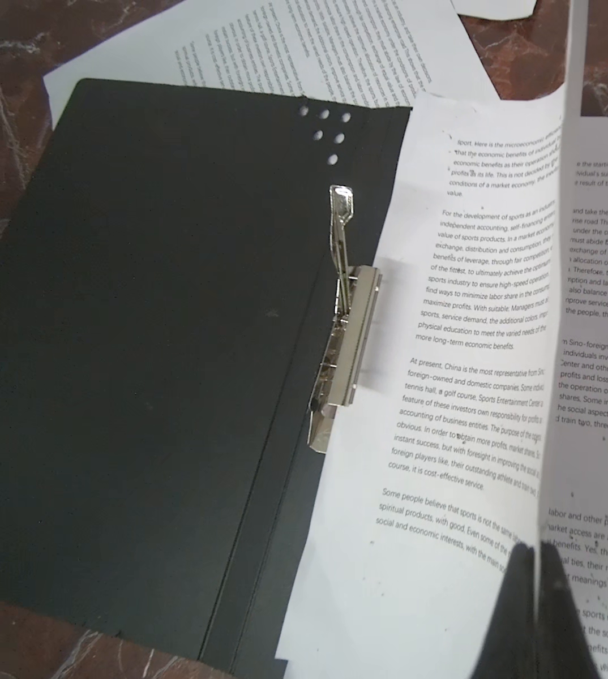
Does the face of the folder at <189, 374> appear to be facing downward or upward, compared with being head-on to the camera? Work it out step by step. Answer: Normal (right, down, forward): [-0.57, -0.23, -0.79]
Result: up
